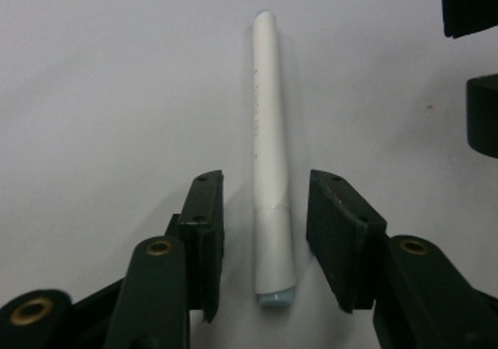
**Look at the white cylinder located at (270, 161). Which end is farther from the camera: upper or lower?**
upper

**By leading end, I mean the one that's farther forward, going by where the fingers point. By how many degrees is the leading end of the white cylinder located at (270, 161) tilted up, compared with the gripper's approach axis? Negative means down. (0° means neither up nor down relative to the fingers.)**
40

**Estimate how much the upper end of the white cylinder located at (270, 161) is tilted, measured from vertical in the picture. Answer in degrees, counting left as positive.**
2

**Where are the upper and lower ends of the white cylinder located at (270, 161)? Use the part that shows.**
(264, 12) and (276, 306)

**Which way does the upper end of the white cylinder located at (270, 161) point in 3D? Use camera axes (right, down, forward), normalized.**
x=0.00, y=-0.84, z=0.54

